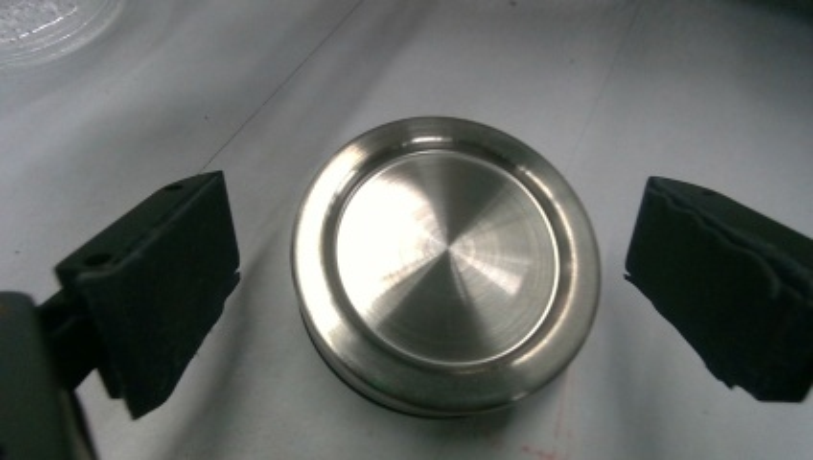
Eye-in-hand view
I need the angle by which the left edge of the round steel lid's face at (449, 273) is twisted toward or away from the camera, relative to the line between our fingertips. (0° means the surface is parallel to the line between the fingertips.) 6 degrees toward.
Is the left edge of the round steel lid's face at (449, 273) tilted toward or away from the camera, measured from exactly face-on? Toward.
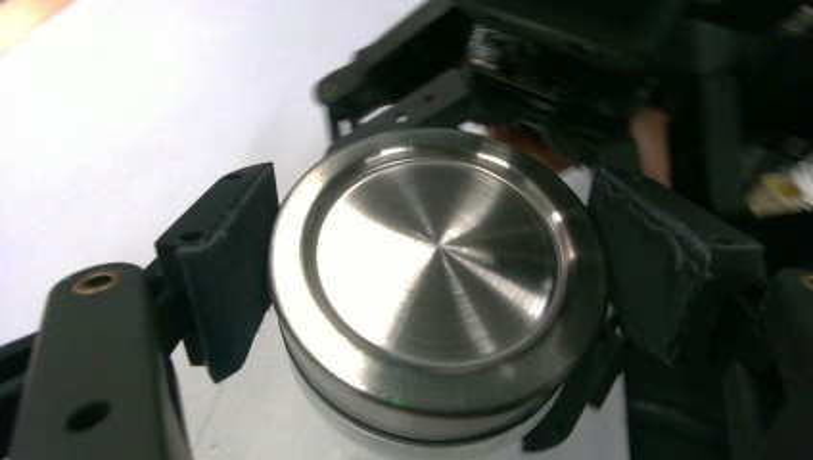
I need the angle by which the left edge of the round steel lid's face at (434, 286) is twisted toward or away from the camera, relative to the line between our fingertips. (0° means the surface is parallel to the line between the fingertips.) 3 degrees toward.
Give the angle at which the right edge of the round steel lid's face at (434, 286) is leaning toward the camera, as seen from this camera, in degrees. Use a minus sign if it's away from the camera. -7
